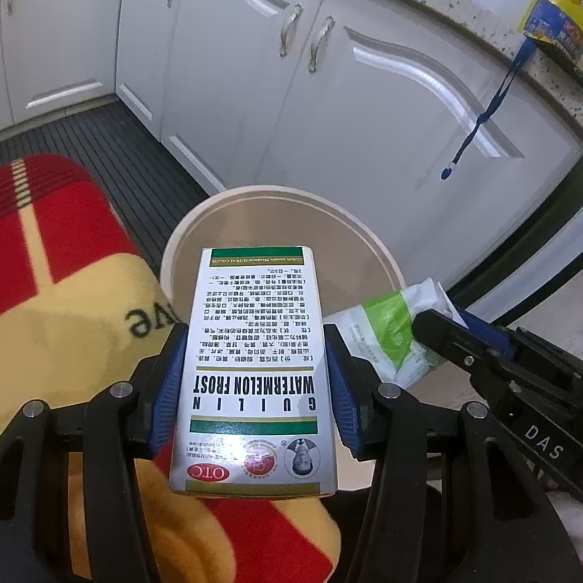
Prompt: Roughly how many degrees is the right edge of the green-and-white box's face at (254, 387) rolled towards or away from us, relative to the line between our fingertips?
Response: 1° towards us

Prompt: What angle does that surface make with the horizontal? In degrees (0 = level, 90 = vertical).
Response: 17°

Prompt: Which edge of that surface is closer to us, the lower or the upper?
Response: The lower edge

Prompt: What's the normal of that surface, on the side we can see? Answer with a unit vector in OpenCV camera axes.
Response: [0.09, -0.58, -0.81]

